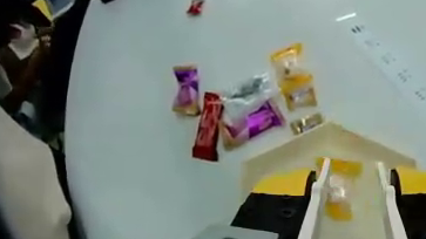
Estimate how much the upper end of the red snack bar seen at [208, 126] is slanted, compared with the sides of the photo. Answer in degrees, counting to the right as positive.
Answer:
10
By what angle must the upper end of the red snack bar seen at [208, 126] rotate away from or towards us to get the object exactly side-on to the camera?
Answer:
Turn it 24 deg towards us
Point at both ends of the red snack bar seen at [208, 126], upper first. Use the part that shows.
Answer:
[215, 93] and [203, 159]
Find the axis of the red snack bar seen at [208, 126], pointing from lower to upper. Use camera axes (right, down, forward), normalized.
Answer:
(0.20, -0.88, 0.42)
